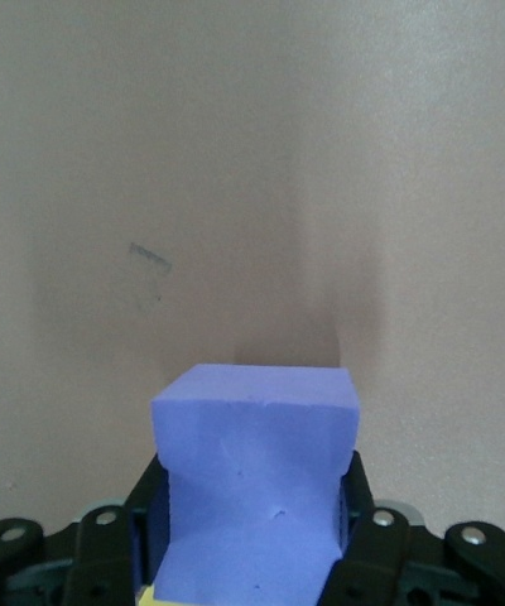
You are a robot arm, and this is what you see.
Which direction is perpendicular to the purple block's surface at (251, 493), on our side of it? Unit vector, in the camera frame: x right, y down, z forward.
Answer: (-0.11, 0.04, -0.99)
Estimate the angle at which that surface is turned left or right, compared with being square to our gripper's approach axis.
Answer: 2 degrees left
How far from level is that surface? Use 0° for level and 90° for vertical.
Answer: 2 degrees
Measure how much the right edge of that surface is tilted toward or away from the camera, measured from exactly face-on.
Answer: 7 degrees toward the camera
